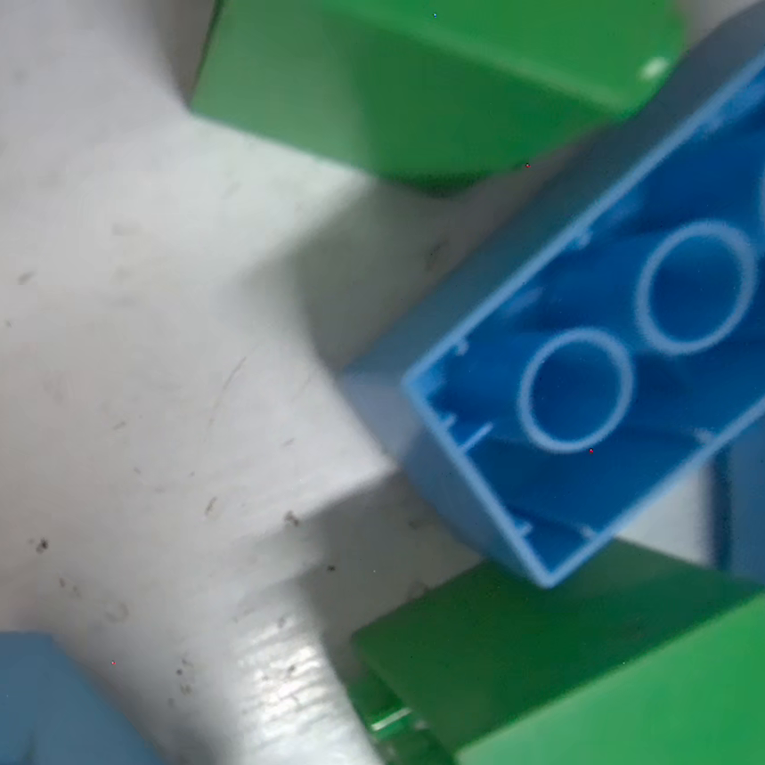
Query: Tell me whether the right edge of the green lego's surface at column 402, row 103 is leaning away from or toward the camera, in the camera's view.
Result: toward
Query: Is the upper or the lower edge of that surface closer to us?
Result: upper
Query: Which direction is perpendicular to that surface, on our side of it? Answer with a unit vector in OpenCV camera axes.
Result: (-0.27, 0.96, -0.11)
